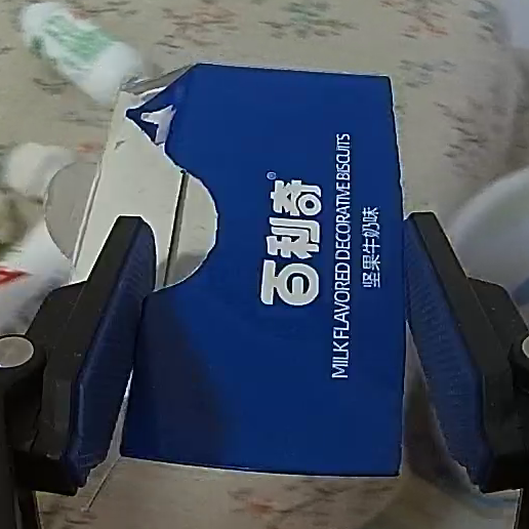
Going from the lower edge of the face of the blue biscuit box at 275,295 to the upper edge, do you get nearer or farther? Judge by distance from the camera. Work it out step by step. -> Normal (right, down, forward): x=0.04, y=-0.36, z=-0.93
Result: Farther.
